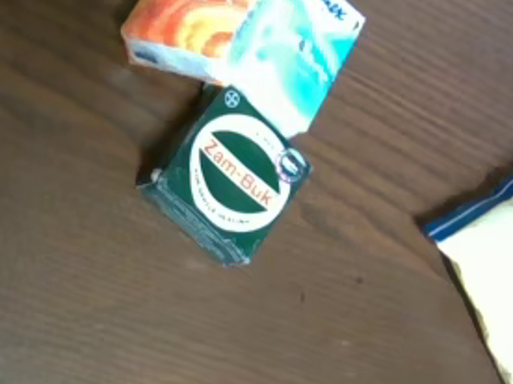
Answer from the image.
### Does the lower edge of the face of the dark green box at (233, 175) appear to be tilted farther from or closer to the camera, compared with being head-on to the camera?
closer

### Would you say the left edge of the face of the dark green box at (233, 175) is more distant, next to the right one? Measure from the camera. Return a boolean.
false

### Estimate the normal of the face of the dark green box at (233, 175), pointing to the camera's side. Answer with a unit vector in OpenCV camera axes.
[0.54, -0.12, -0.84]

